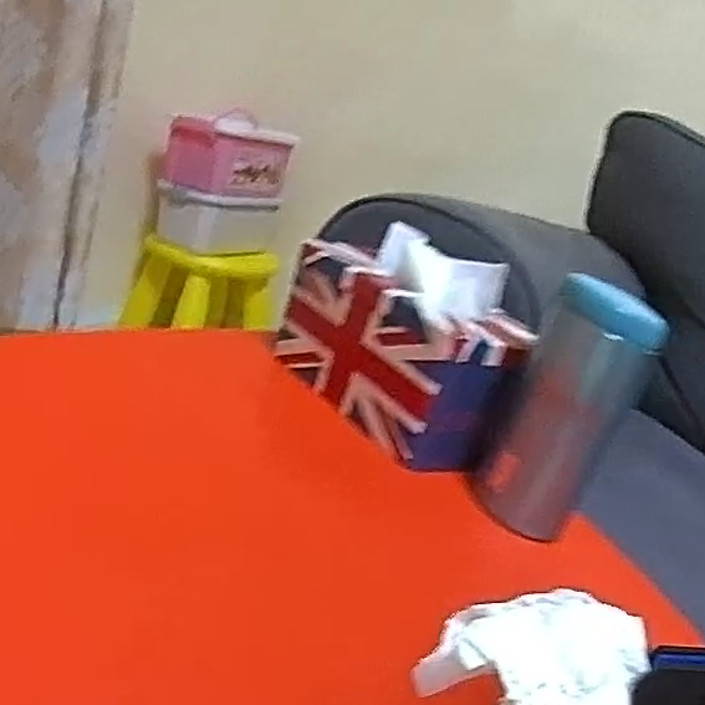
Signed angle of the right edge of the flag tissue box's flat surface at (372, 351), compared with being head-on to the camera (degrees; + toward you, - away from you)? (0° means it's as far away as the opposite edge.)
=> 48
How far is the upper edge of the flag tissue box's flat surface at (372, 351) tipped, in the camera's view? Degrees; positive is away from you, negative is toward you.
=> 3
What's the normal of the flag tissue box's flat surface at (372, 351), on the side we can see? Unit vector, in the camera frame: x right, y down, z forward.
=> [-0.76, -0.03, -0.65]
